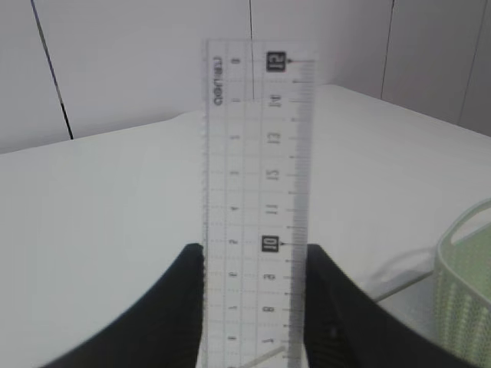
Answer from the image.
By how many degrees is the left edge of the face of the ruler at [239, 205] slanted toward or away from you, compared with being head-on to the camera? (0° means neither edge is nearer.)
10 degrees away
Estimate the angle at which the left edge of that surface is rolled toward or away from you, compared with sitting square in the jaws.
8 degrees away
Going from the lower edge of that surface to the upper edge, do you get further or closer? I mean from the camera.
closer
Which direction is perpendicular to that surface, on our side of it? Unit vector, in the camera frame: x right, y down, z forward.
[-0.15, 0.23, -0.96]
